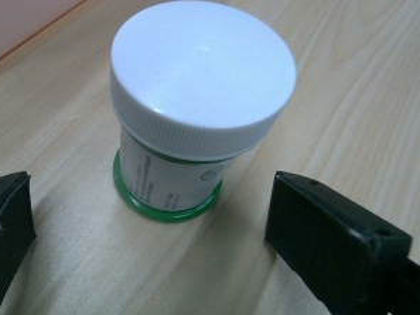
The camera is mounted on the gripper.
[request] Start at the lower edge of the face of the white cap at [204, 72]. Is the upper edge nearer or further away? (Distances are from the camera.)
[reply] Further away.
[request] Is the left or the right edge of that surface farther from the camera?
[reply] Right.
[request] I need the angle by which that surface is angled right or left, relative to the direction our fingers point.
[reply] Right by 1 degree.
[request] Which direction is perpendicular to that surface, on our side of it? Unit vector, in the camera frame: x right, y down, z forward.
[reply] x=0.25, y=-0.50, z=-0.83
